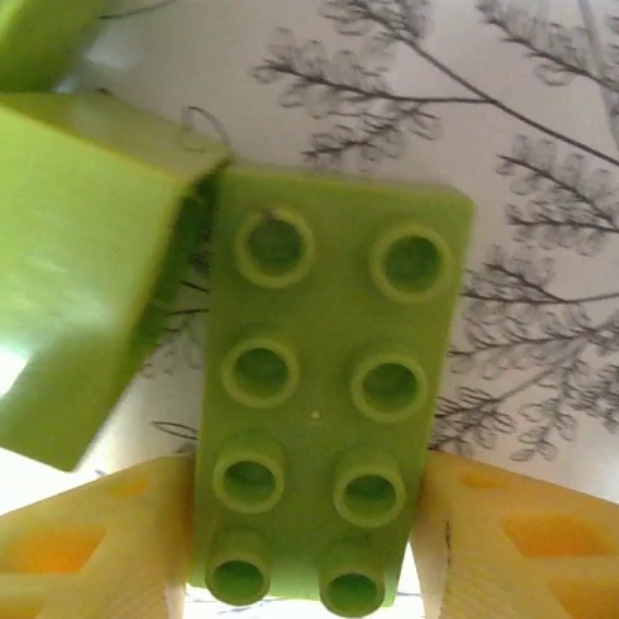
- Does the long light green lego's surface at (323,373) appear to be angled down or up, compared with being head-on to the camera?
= down
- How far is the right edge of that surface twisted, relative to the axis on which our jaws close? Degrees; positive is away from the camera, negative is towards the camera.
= -1
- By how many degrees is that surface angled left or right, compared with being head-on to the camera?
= 2 degrees right
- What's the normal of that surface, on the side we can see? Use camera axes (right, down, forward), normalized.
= (0.01, 0.37, -0.93)
